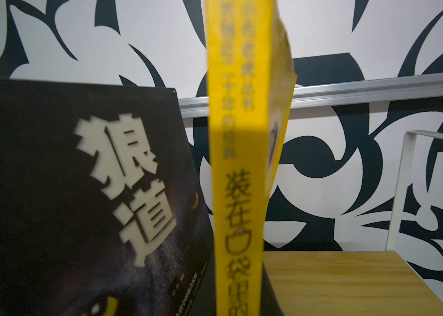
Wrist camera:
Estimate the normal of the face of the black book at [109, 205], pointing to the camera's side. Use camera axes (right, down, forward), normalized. x=0.92, y=-0.09, z=-0.39
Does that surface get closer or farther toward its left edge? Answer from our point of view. Closer
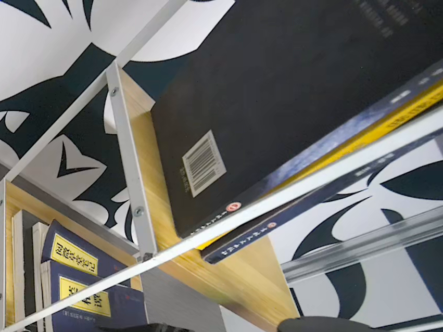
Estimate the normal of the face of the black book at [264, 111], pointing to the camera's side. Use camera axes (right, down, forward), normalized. x=-0.63, y=-0.38, z=-0.68
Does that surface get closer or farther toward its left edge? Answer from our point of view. Farther
